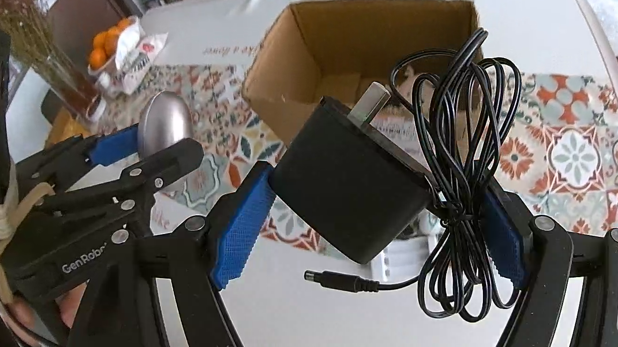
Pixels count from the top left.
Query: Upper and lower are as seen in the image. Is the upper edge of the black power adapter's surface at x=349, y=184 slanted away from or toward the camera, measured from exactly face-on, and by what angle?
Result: Toward the camera by 19°
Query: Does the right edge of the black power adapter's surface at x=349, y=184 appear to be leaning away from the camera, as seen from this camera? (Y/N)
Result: N
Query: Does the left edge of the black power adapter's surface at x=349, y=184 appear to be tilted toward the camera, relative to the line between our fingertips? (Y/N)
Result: N
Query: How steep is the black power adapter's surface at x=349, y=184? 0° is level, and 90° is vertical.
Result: 36°
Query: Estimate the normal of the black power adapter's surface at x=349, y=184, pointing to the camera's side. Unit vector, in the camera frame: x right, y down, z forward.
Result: [-0.43, 0.26, -0.86]
